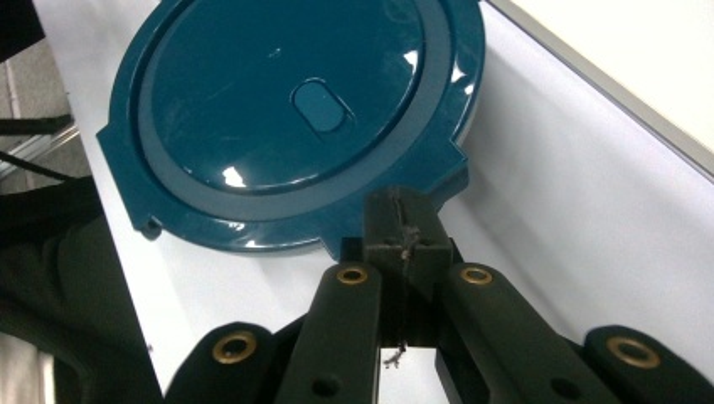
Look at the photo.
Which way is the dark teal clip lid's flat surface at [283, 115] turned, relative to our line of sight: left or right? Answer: Left
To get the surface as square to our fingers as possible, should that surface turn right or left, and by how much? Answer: Turn it 13 degrees right
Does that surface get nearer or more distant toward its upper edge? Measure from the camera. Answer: More distant
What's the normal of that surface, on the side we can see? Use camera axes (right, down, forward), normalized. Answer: [-0.17, -0.29, -0.94]
